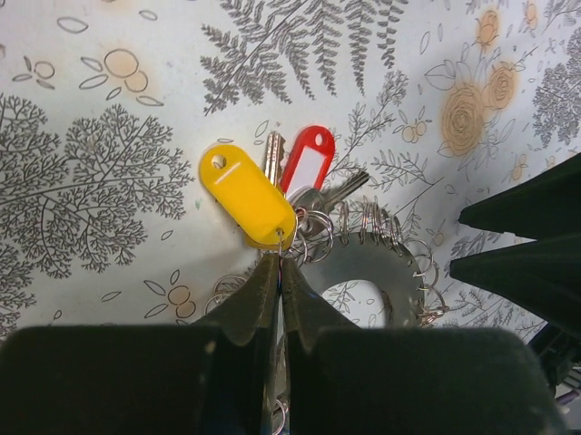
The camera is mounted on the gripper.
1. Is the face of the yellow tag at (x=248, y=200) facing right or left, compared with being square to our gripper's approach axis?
right
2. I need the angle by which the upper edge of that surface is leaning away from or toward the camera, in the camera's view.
4 deg toward
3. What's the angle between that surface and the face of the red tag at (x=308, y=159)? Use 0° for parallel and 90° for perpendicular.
19 deg
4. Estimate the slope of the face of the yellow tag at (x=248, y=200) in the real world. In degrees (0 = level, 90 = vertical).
18 deg
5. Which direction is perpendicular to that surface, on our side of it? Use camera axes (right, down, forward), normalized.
x=0.22, y=0.11, z=-0.97
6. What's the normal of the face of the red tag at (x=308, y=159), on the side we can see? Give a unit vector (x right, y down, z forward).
x=0.51, y=0.21, z=-0.84
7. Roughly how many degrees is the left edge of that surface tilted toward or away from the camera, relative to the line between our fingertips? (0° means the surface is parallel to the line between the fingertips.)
30 deg toward
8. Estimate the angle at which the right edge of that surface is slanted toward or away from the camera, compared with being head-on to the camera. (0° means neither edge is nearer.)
33 deg away
